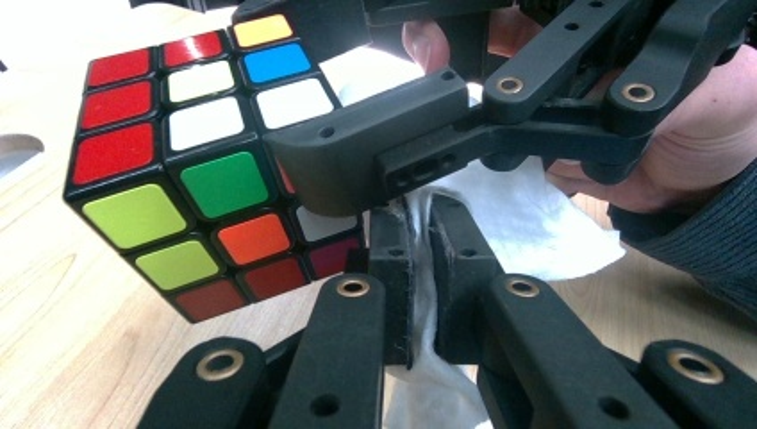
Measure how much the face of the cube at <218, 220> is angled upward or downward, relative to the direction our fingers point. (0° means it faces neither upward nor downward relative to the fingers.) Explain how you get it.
Normal (right, down, forward): x=0.37, y=0.68, z=-0.64
Fingers: x=0.00, y=-0.30, z=0.95
Result: down by 29 deg
